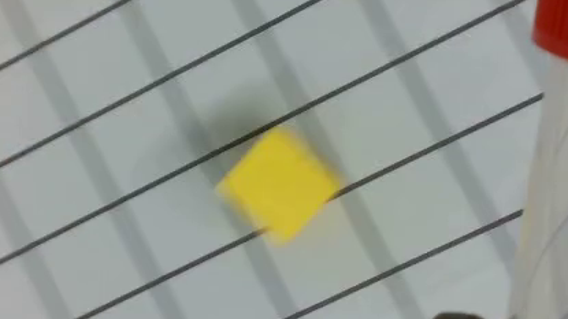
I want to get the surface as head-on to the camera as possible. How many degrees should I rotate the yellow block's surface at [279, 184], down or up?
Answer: 0 degrees
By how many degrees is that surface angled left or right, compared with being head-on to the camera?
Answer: left by 7 degrees
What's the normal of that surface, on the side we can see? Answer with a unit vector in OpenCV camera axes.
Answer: [-0.13, -0.04, -0.99]
